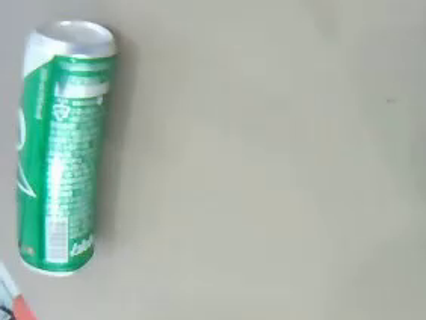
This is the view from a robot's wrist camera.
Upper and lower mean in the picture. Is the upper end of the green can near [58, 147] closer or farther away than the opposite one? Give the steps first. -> Ends: upper [73, 20]; lower [58, 275]
Axis, lower to upper (right, down, forward): x=0.14, y=-0.94, z=-0.32
Result: closer
